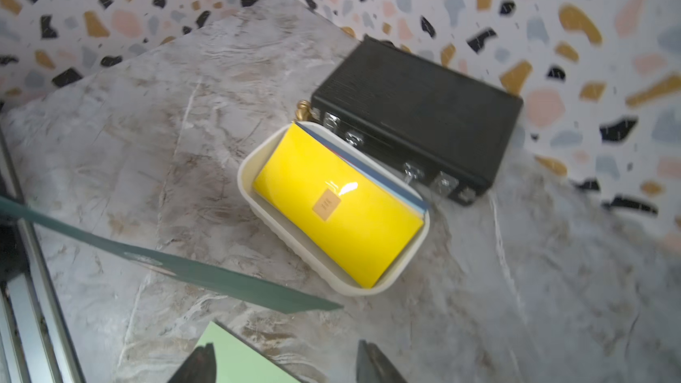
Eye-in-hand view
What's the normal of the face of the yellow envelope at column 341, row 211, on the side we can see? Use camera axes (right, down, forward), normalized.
(-0.20, -0.06, -0.98)
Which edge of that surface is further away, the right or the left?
Left
